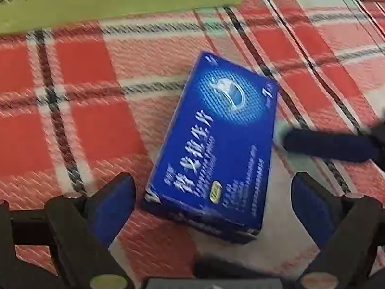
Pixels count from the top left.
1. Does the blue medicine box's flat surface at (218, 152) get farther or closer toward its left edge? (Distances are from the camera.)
closer
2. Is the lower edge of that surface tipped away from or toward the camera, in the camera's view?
toward
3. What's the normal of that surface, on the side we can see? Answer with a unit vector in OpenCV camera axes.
x=0.31, y=-0.54, z=-0.78
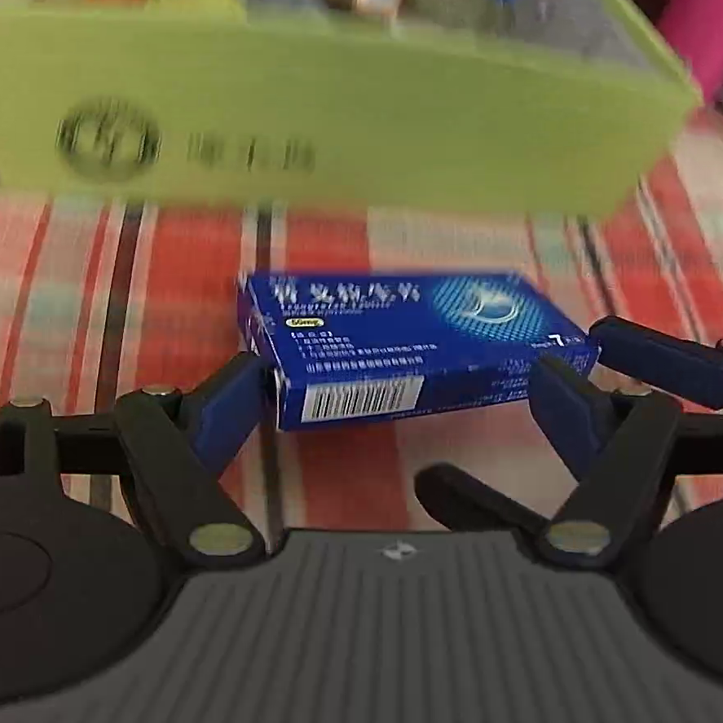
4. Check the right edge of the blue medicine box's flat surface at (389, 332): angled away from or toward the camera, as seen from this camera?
away
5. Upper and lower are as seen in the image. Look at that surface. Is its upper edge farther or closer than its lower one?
farther
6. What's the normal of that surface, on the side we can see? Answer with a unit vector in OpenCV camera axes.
x=0.19, y=-0.69, z=-0.70
